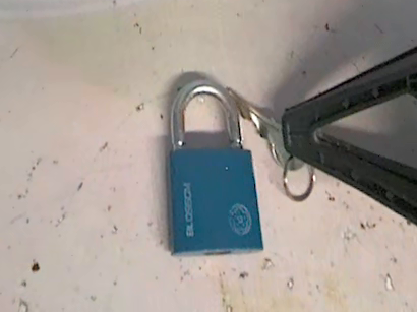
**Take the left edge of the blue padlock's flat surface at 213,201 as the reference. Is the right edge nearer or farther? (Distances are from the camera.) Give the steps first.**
Normal (right, down, forward): (0.26, -0.23, -0.94)
Result: farther

